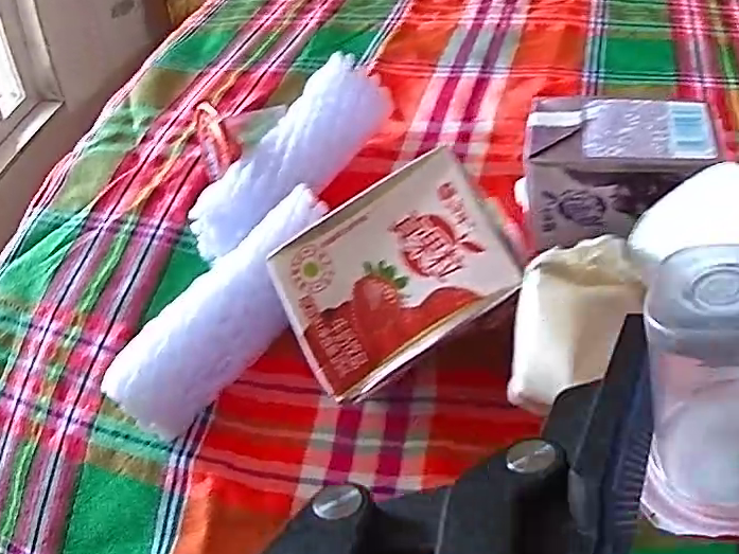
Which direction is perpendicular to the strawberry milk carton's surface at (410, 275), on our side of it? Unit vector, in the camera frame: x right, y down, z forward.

[-0.37, -0.09, -0.92]

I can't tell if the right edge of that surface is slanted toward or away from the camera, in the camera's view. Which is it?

Toward the camera.

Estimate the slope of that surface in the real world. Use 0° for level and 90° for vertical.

36 degrees.

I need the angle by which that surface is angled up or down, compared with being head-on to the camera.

Up by 6 degrees.

